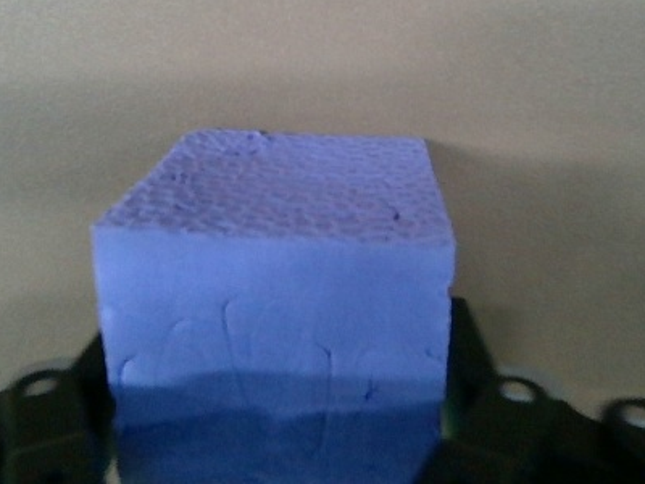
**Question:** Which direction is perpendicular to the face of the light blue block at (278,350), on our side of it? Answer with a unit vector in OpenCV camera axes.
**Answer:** [-0.03, 0.46, -0.89]

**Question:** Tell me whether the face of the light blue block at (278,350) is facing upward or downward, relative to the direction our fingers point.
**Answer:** Down.

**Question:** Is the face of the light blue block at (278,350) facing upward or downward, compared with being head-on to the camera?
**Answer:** Down.

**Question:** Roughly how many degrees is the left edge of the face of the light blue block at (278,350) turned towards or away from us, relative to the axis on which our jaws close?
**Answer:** 1 deg away.

